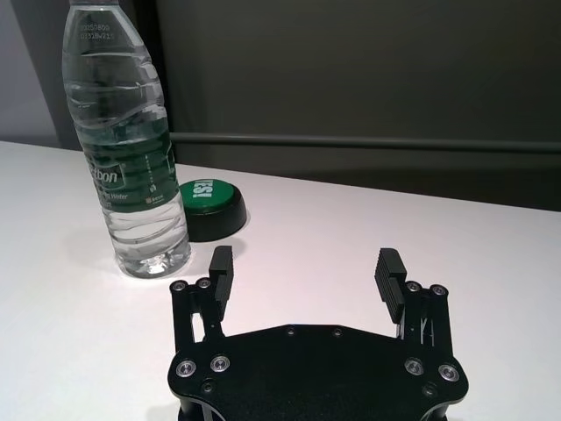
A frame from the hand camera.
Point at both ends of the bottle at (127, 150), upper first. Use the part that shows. (93, 0) and (155, 277)
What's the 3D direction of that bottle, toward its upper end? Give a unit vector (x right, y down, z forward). x=-0.01, y=-0.88, z=-0.47
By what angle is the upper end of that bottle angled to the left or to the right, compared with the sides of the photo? 13 deg left.
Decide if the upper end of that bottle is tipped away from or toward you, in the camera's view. Toward.
